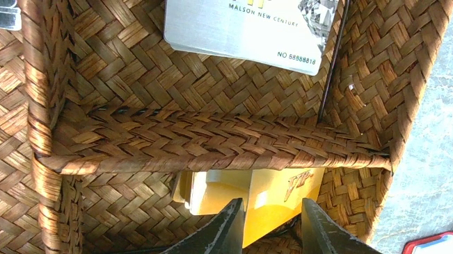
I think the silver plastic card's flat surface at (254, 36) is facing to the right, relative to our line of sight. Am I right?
yes
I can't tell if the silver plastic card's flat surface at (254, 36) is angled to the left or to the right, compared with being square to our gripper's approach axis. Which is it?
to the right
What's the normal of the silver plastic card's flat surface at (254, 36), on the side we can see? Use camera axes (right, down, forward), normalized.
(0.29, 0.31, -0.90)
